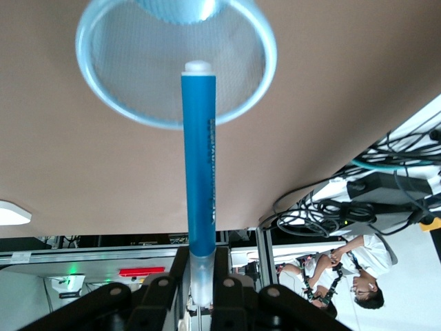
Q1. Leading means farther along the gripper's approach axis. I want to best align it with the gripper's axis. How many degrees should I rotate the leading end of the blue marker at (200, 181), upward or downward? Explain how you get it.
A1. Ends: lower (202, 306); upper (199, 61)
Axis, upper to lower (right, down, forward): x=-0.02, y=0.92, z=0.39
Fingers: x=0.00, y=-0.11, z=0.99
Result: Turn it upward by 74°.

